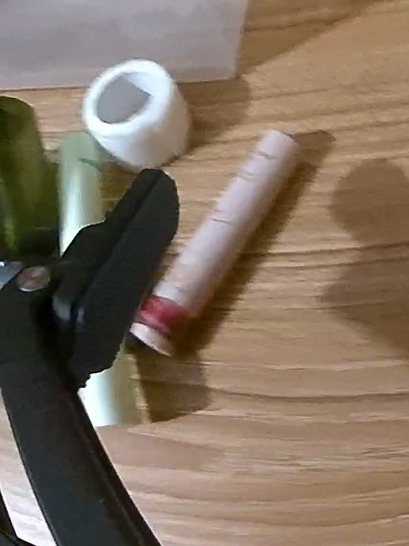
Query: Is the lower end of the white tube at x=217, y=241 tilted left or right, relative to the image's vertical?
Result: Left.
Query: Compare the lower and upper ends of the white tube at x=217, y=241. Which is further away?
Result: The upper end.
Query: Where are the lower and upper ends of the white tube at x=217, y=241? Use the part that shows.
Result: x=146, y=344 and x=289, y=136
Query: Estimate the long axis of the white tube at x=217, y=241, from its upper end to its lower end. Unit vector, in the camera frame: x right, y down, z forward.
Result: [-0.56, 0.82, -0.09]
